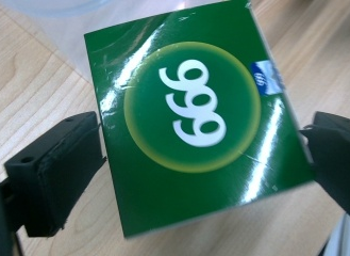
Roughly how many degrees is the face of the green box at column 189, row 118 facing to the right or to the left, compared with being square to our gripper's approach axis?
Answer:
0°
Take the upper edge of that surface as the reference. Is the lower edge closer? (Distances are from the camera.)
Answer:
Yes
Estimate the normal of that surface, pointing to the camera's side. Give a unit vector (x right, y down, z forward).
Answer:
x=-0.06, y=-0.22, z=-0.97
